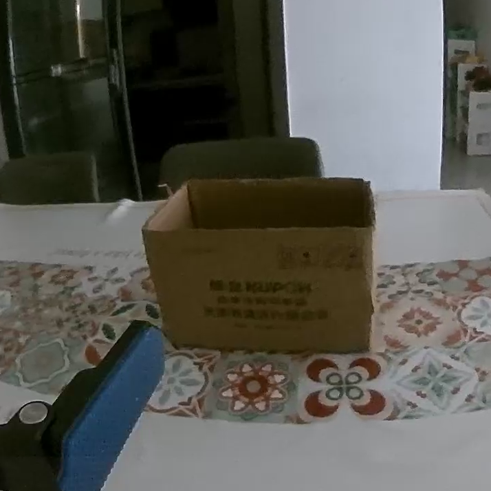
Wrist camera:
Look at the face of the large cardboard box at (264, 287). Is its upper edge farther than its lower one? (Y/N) N
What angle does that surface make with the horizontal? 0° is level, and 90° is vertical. 88°
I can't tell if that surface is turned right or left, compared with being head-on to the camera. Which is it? Left
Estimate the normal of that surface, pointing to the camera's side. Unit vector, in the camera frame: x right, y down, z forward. x=-0.22, y=0.49, z=-0.85
